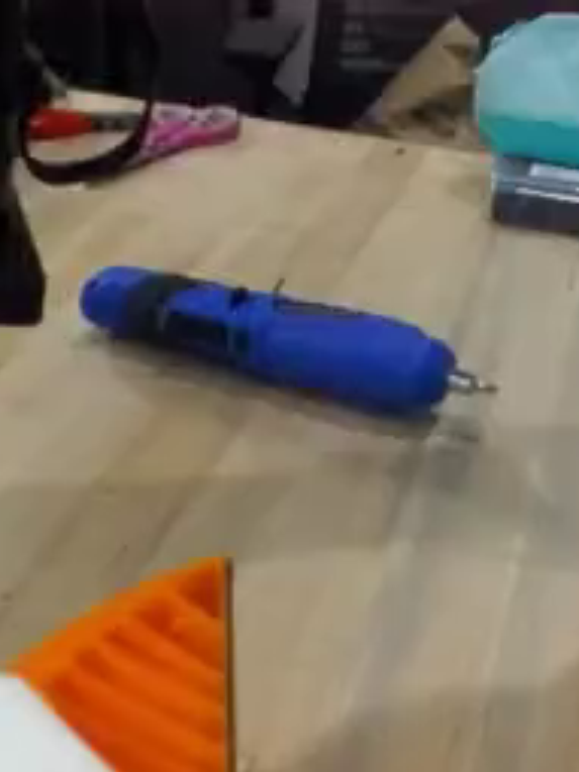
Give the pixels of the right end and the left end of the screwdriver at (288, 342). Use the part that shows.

(493, 396) and (83, 289)

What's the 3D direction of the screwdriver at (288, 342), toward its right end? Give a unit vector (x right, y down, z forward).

(0.91, 0.25, -0.34)

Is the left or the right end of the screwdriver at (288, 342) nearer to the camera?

The right end

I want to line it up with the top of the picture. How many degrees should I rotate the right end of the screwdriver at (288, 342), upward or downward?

Turn it 15° upward

